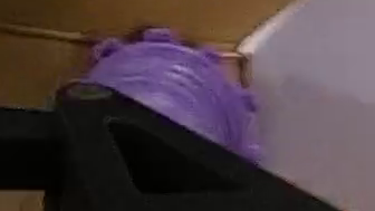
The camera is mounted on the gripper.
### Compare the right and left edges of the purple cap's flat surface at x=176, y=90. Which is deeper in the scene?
The right edge.

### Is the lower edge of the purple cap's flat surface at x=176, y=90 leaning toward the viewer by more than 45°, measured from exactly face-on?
No.

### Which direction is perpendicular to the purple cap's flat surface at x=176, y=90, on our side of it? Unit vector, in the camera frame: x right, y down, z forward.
[0.40, -0.41, -0.82]

